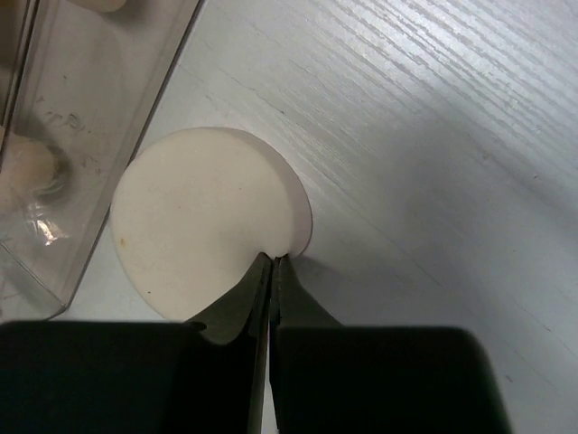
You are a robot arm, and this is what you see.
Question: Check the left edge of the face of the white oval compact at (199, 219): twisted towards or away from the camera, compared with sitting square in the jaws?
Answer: away

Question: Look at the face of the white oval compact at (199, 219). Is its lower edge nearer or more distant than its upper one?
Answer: more distant

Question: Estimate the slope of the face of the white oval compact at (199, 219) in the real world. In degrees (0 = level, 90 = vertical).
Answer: 5°

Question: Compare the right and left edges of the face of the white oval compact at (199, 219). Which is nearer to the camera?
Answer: right

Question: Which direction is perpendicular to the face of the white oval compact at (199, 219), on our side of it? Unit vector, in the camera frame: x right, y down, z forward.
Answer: (-0.29, 0.20, -0.94)

